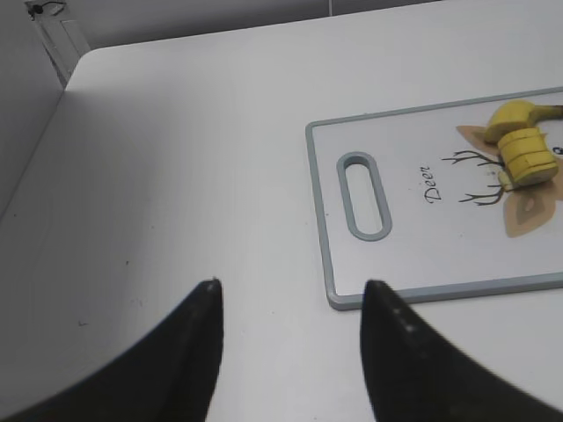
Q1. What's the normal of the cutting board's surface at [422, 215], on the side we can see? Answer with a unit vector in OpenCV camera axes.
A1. (-0.13, -0.61, -0.78)

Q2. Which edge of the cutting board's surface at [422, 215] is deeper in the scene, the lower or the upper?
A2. upper

